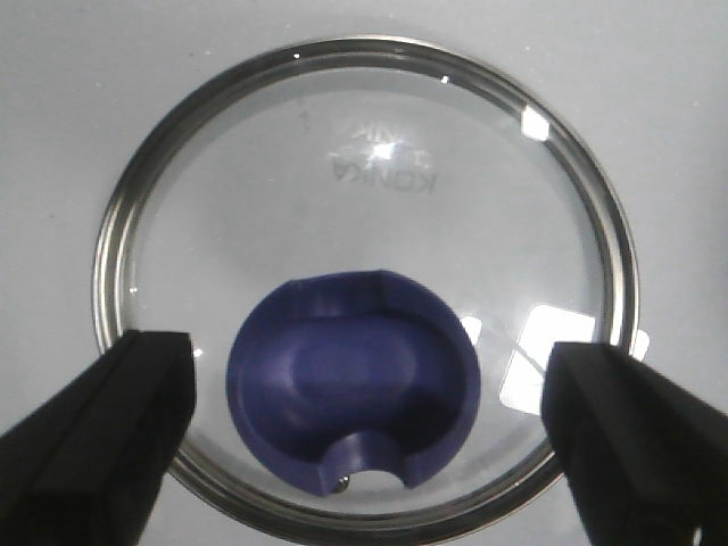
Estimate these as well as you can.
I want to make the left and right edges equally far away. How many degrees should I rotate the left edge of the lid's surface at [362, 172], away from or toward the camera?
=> turn it toward the camera by 3 degrees
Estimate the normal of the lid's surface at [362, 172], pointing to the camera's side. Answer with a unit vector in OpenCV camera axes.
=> [-0.05, 0.25, -0.97]
